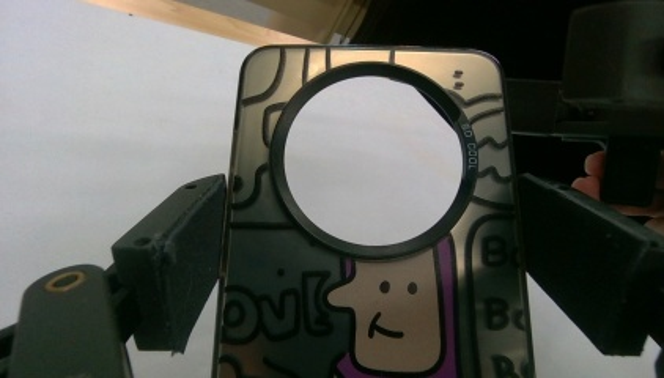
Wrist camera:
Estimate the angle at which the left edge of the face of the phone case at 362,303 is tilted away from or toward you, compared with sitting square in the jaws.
away from me by 1°
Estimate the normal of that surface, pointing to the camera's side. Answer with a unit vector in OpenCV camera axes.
x=-0.02, y=-0.24, z=-0.97
